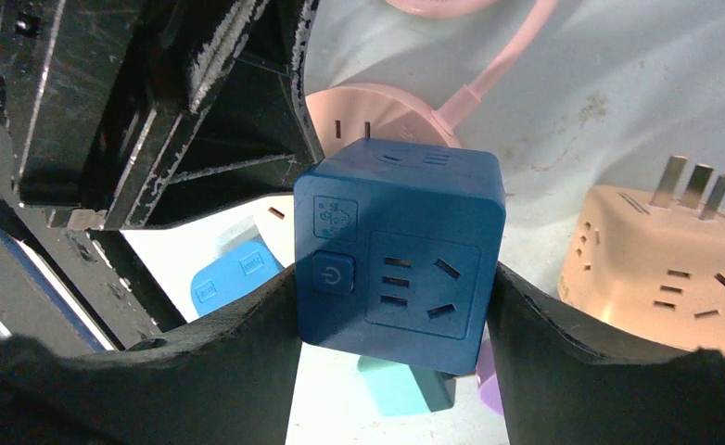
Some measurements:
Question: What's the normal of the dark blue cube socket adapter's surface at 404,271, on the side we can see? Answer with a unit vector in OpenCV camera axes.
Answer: (-0.27, 0.32, -0.91)

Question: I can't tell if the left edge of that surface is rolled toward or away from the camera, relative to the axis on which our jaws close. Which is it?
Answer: away

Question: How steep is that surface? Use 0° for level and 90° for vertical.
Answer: 3 deg

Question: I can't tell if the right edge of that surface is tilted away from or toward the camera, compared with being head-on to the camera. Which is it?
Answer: toward

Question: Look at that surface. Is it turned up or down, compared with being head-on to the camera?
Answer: down

